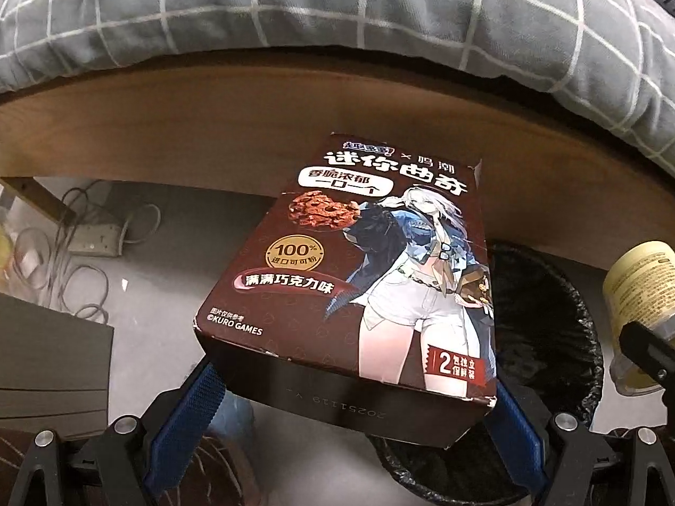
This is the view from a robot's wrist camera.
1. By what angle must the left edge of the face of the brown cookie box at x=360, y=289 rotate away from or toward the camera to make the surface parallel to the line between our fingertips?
turn it 3 degrees away from the camera
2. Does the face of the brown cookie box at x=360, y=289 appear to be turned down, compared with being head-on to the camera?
no
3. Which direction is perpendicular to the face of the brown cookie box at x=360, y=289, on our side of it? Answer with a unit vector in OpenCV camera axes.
[0.06, -0.73, -0.68]
